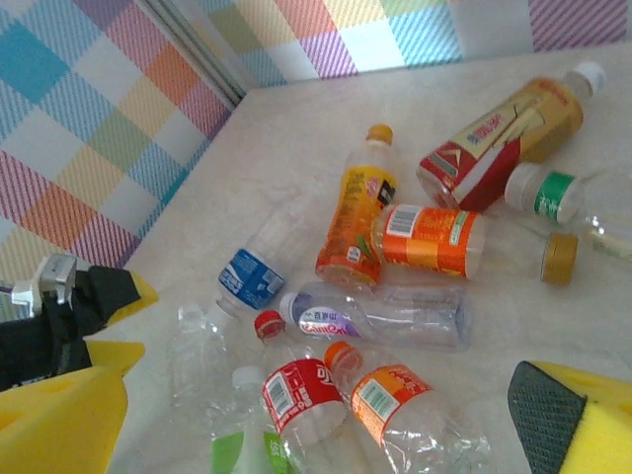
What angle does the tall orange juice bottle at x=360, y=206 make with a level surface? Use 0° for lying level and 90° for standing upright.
3 degrees
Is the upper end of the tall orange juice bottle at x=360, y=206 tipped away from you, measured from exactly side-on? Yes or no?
yes
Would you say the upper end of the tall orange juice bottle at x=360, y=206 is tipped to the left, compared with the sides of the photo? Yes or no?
no
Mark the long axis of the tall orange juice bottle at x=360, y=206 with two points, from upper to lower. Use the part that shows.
x=387, y=125 and x=334, y=284
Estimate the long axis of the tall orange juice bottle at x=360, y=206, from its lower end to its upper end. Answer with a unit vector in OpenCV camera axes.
x=0.31, y=-0.82, z=0.48
